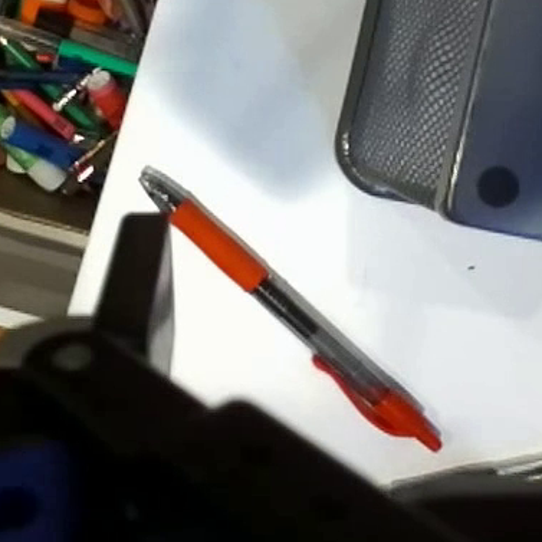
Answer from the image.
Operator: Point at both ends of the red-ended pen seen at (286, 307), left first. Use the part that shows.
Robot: (143, 171) and (437, 451)
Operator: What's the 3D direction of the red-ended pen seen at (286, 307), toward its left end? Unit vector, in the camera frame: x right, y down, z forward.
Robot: x=-0.71, y=-0.67, z=-0.20
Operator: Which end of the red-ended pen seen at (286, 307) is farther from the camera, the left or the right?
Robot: Right.
